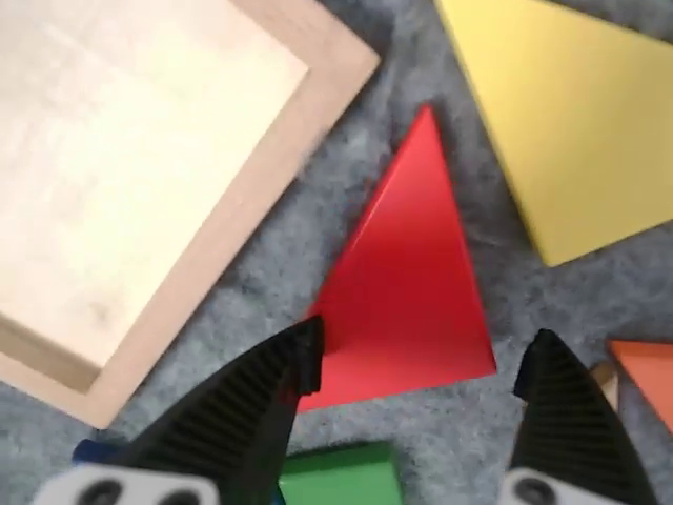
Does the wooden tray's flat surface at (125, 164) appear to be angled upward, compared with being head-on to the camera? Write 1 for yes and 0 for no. 0
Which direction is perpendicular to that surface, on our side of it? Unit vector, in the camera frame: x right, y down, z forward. (-0.04, 0.43, -0.90)
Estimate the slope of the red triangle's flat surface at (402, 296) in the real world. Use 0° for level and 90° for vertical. 5°
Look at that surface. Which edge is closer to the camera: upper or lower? The upper edge
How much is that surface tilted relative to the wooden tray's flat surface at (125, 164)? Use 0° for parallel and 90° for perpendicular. 4°
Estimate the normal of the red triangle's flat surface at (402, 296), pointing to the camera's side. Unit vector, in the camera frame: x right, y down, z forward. (-0.10, 0.43, -0.90)
